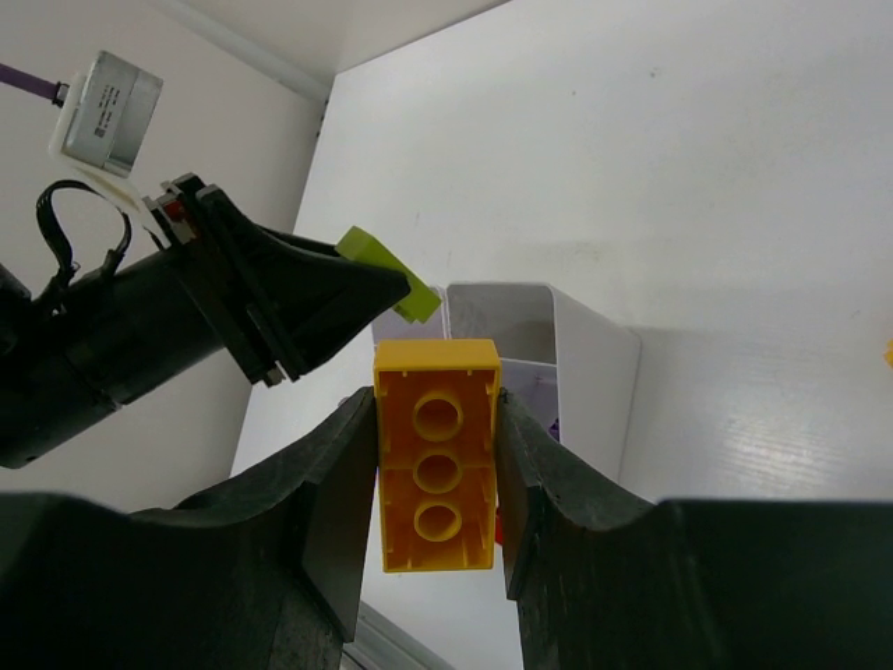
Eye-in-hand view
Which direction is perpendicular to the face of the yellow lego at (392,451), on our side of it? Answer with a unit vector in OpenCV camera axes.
[0.03, 0.32, -0.95]
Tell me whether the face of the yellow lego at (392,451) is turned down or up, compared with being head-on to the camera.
Down.
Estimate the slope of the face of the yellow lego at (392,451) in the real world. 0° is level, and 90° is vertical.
55°.
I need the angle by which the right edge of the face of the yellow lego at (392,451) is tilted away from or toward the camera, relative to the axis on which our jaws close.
3° away.
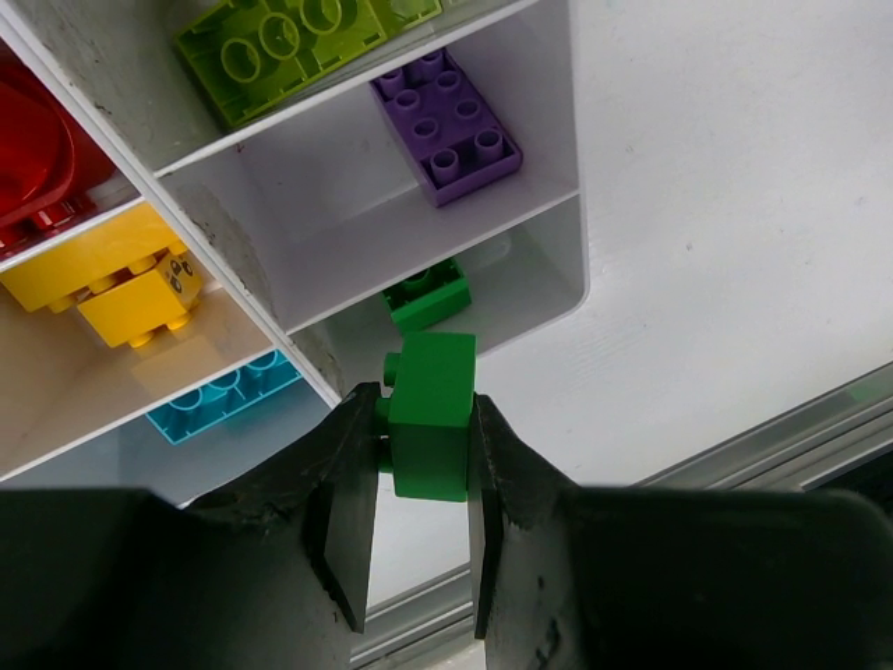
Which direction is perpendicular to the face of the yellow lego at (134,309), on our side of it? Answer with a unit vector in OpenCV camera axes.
[0.19, 0.40, -0.90]
